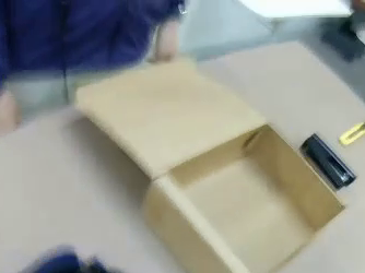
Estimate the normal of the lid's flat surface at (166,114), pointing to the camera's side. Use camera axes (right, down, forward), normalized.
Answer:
[0.22, -0.74, -0.64]
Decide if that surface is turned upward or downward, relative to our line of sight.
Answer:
up
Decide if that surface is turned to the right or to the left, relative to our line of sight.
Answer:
right
